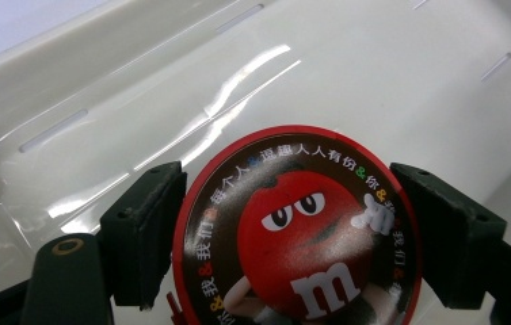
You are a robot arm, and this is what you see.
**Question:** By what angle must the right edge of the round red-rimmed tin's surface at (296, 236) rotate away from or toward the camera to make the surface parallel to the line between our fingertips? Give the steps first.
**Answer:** Normal (right, down, forward): (0.09, -0.20, -0.98)
Line between the fingertips: (1.00, 0.00, -0.01)
Result: Turn it toward the camera by 6°.

